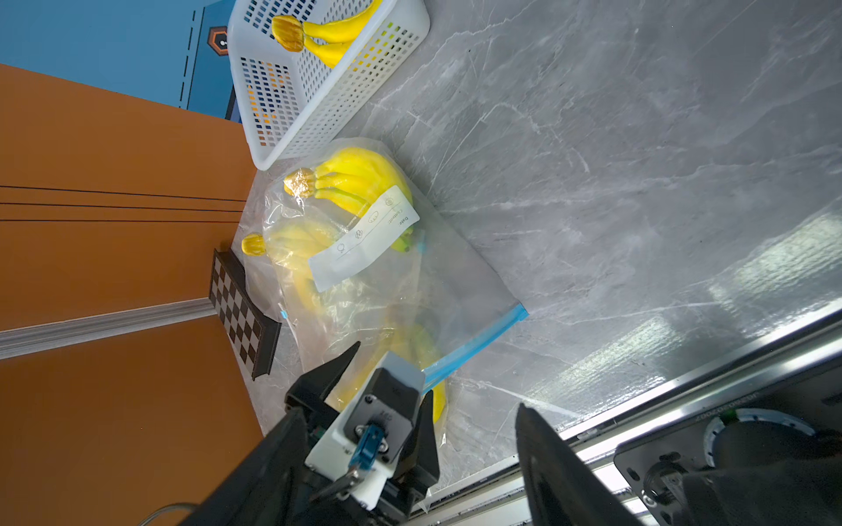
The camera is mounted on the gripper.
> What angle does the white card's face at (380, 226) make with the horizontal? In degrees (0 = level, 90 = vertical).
20°
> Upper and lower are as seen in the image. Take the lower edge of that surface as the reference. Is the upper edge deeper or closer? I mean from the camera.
deeper
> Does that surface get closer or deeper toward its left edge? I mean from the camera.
deeper
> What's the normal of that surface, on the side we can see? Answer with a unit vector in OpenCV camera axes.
(-0.39, -0.17, -0.90)
